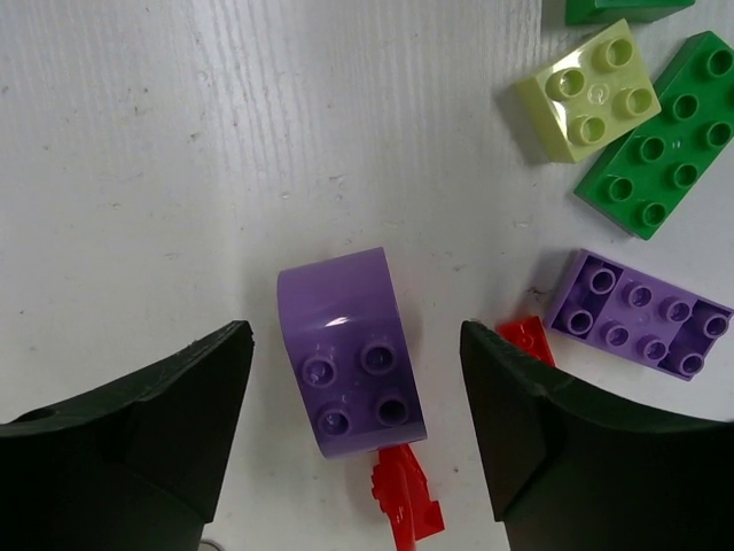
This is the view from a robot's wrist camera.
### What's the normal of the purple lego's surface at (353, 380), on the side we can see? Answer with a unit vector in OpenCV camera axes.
x=0.01, y=0.29, z=-0.96

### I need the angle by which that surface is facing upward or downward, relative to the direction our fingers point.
up by 33°

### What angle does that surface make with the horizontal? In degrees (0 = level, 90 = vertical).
1°

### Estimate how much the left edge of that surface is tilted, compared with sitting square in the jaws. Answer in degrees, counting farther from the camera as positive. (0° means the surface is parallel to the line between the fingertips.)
-1

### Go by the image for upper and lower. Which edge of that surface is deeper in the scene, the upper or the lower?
lower

